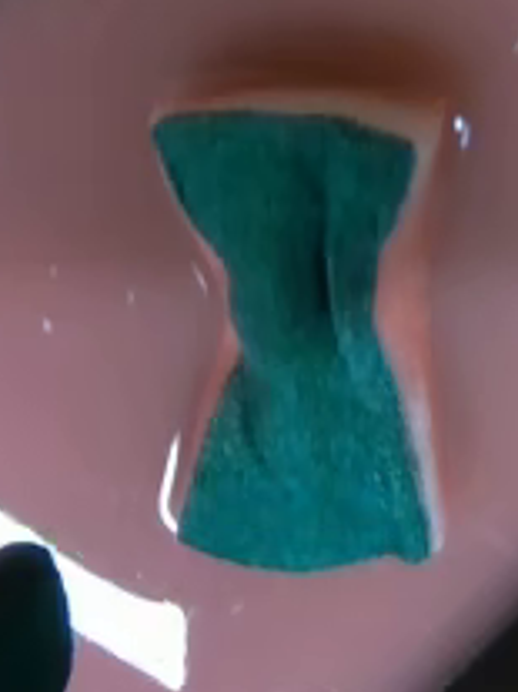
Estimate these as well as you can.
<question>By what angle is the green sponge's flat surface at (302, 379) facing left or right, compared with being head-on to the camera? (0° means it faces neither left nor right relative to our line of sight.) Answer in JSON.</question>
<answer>{"direction": "left", "degrees": 7}</answer>
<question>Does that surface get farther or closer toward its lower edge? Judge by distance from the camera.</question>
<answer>Farther</answer>
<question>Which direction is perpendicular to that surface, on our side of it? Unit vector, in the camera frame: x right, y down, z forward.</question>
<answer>[-0.15, 0.34, -0.93]</answer>
